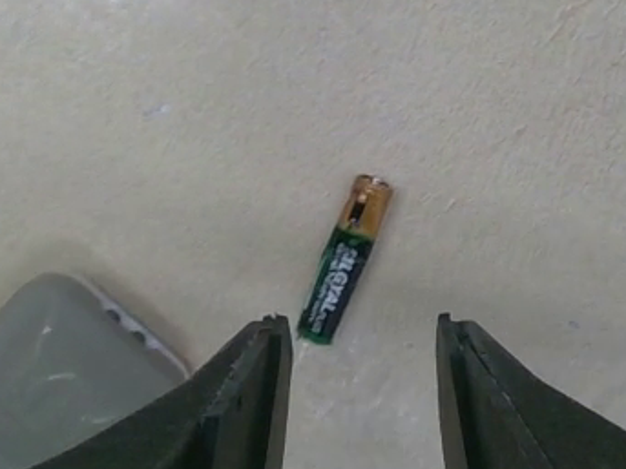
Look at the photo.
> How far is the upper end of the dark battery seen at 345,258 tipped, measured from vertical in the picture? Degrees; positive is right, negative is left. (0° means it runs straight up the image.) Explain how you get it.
Ends: upper 378,179; lower 311,340
Result: 23
